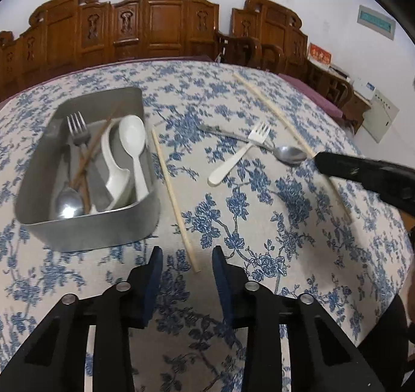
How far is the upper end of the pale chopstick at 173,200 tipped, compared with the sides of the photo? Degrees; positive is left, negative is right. 17
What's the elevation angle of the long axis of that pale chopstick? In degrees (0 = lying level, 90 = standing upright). 0°.
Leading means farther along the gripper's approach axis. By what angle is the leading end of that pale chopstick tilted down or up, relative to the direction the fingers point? Up by 43°.
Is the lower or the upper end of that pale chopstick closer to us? Lower.
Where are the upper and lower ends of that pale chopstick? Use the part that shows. 152,128 and 196,272
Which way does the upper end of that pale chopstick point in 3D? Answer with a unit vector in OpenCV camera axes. [-0.34, -0.79, 0.51]
